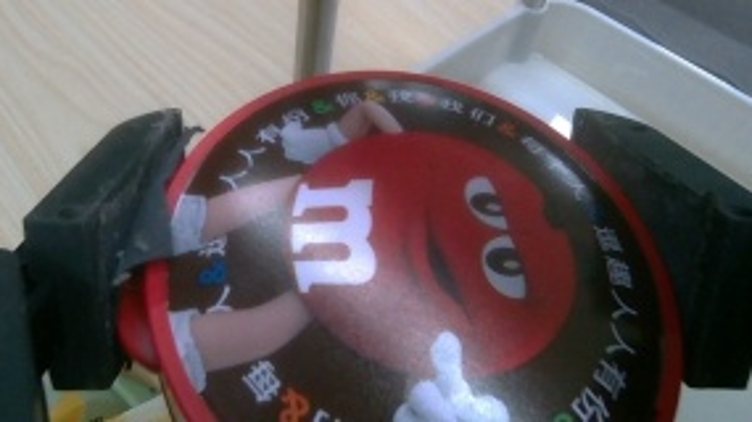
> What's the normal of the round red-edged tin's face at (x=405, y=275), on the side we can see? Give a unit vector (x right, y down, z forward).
x=0.15, y=-0.48, z=-0.87
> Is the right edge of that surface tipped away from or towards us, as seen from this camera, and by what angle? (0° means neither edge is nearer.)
away from us by 12°
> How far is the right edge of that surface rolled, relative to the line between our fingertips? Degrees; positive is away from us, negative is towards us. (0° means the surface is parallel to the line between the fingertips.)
4
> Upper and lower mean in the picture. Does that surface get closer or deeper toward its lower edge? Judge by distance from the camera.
closer
